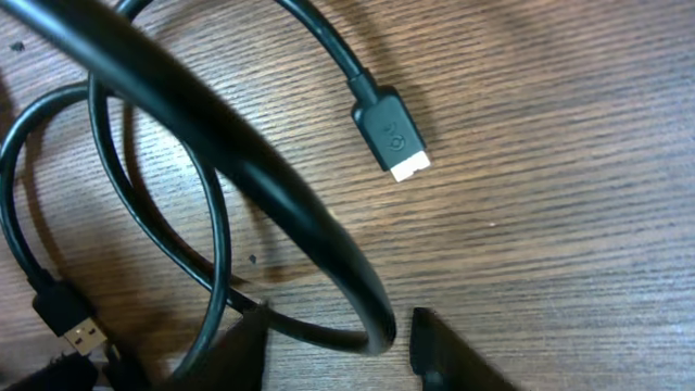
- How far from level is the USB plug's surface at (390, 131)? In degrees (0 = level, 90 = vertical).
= 6 deg
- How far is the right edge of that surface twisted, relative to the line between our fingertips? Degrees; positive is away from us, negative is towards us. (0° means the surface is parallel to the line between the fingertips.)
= -5
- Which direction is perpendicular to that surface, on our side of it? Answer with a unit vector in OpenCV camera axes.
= x=-0.09, y=0.27, z=-0.96
